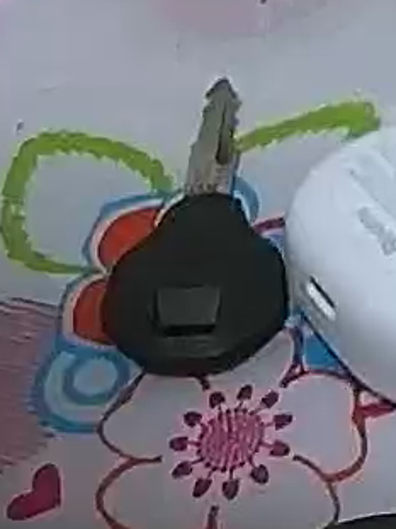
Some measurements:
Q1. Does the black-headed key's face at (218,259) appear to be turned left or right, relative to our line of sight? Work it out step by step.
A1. Normal (right, down, forward): x=-0.23, y=-0.69, z=-0.69
Result: left

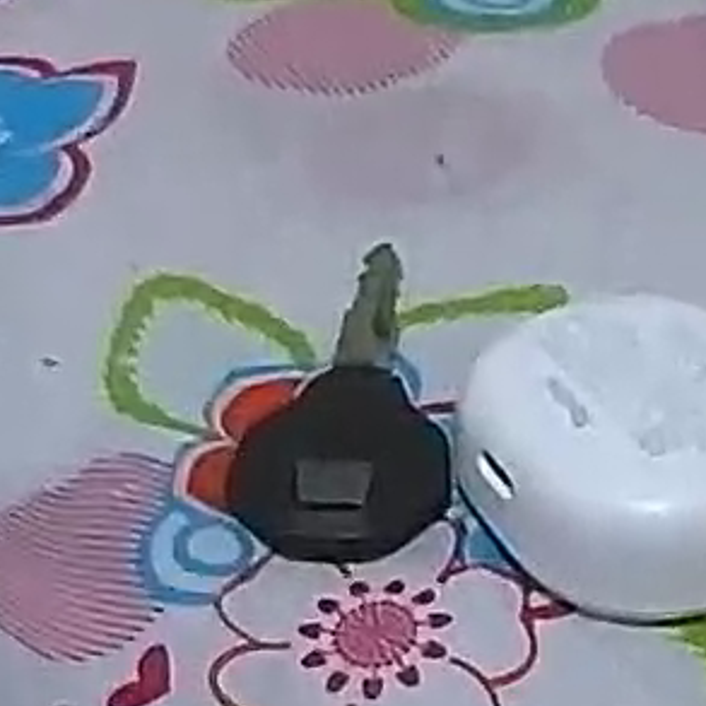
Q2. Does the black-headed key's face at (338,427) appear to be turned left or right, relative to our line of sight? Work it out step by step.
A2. Normal (right, down, forward): x=-0.09, y=-0.82, z=-0.57
Result: left

